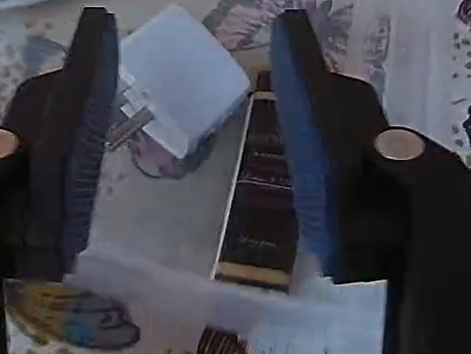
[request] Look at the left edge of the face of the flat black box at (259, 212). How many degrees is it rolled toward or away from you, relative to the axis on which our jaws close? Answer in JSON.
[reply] {"direction": "none", "degrees": 0}
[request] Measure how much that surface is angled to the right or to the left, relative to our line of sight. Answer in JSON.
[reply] {"direction": "right", "degrees": 6}
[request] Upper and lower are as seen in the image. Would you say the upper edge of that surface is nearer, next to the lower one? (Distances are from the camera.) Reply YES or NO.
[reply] NO
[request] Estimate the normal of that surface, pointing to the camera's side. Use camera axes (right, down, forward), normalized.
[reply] [0.06, -0.24, -0.97]
